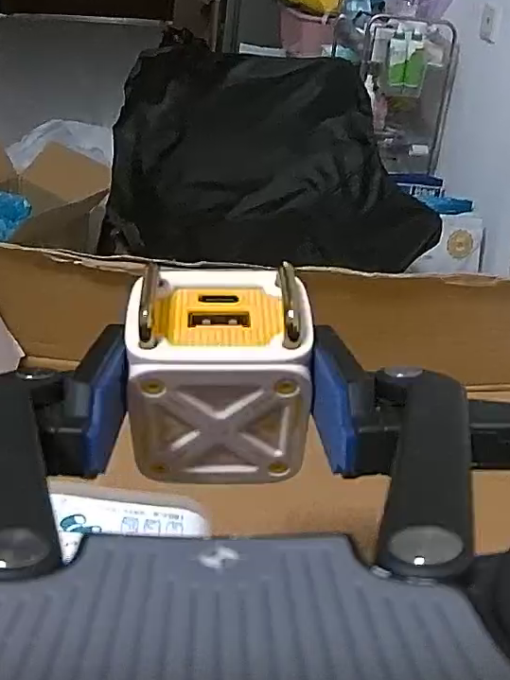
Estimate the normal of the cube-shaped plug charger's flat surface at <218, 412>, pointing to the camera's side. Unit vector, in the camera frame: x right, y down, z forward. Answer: [0.06, 0.70, -0.72]
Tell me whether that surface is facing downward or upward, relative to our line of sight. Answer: Downward.
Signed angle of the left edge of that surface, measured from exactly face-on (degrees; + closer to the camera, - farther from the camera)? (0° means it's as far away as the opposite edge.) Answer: 2
